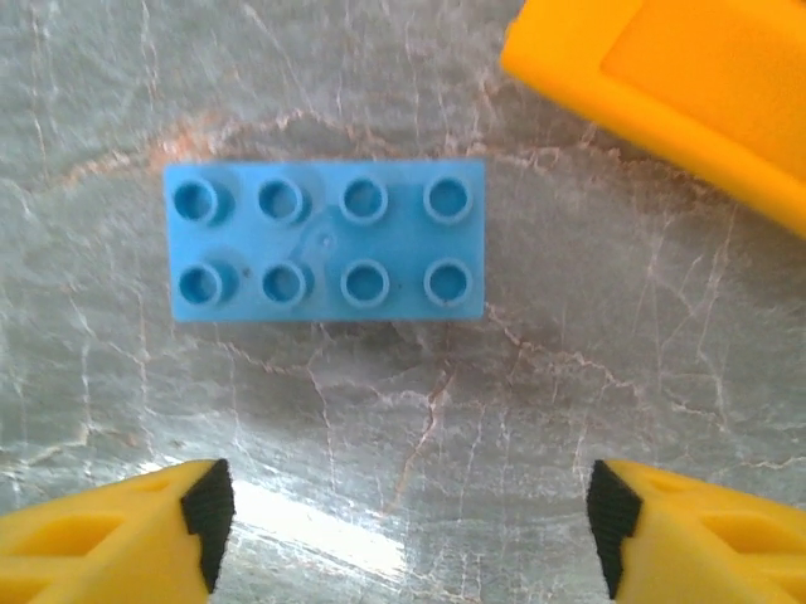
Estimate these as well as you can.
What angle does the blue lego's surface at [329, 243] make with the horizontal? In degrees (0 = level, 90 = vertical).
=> 2 degrees
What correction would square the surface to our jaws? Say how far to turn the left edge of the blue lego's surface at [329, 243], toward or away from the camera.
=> Turn it 3 degrees away from the camera
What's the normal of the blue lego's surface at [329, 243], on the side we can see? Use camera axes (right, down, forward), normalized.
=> (0.04, 0.11, -0.99)
